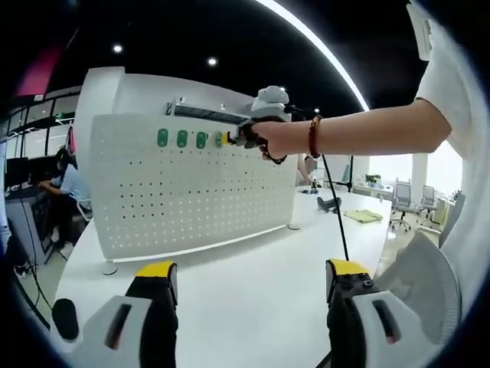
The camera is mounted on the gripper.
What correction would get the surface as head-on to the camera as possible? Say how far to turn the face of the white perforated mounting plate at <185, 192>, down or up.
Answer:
turn it up by 12°
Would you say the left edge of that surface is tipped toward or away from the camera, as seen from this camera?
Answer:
toward
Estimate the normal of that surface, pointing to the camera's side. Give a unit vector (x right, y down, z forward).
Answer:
[0.59, 0.15, -0.79]
